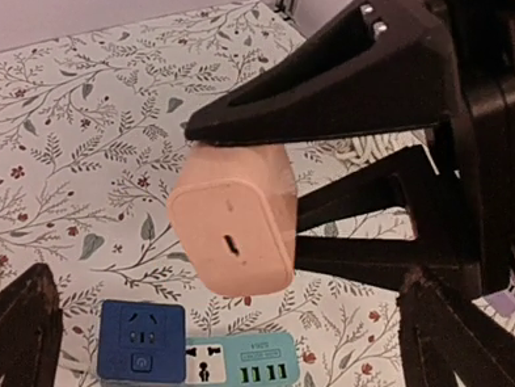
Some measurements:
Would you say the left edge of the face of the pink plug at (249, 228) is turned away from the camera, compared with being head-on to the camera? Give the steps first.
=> Normal (right, down, forward): [-0.12, 0.57, -0.82]
Result: yes
